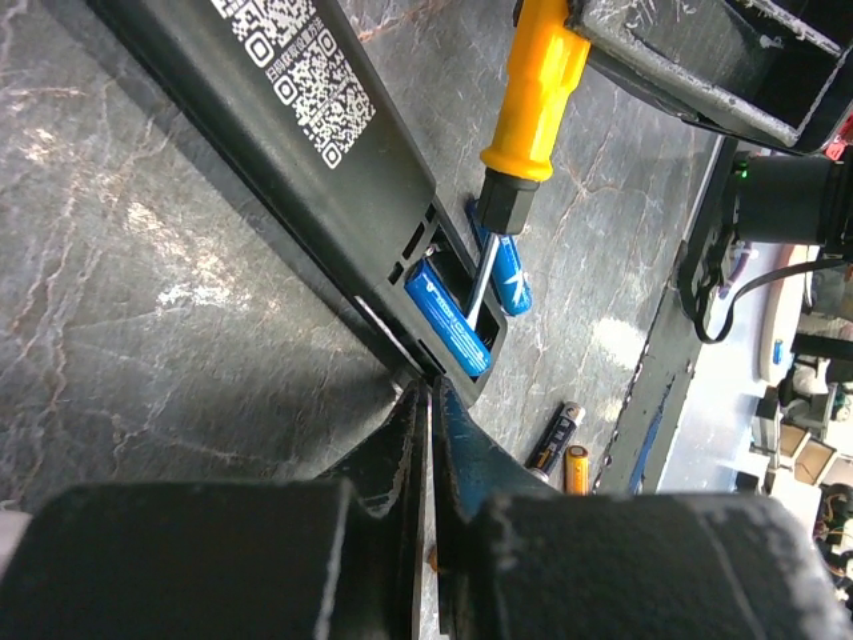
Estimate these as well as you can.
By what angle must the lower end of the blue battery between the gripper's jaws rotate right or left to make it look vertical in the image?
turn it 35° left
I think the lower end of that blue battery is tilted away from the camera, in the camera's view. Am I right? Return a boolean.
true
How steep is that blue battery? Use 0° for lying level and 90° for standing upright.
1°
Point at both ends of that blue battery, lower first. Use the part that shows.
(484,372) and (411,267)
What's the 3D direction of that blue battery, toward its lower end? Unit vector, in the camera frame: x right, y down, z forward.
x=0.46, y=0.61, z=0.65
